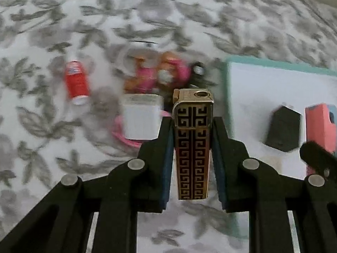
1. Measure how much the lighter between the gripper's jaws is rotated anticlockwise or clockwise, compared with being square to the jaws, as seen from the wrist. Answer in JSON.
{"direction": "anticlockwise", "degrees": 1}
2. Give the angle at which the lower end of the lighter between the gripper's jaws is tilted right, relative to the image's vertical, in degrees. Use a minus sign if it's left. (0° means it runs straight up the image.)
0
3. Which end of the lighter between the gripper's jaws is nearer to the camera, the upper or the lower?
the upper end
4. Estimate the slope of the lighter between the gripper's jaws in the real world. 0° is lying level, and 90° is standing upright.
40 deg
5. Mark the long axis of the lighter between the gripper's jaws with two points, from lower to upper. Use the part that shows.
column 192, row 200 and column 191, row 88
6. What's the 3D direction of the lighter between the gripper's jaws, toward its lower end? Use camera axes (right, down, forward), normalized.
(0.04, 0.90, 0.44)
